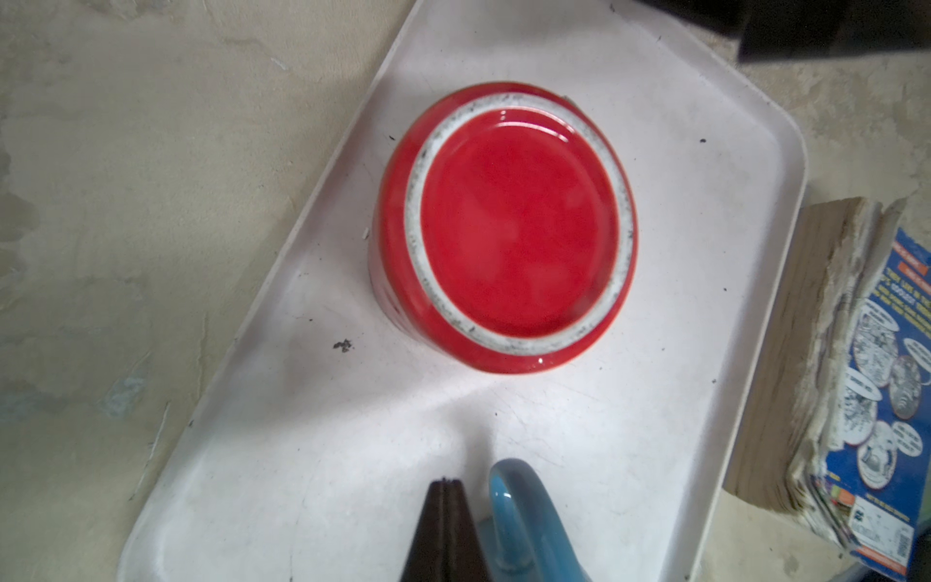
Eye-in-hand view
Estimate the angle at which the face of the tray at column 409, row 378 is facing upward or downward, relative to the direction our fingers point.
Upward by 30°
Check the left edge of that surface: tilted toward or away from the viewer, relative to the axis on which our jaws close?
Toward the viewer
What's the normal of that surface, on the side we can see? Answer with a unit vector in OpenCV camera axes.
(0.27, -0.03, -0.96)
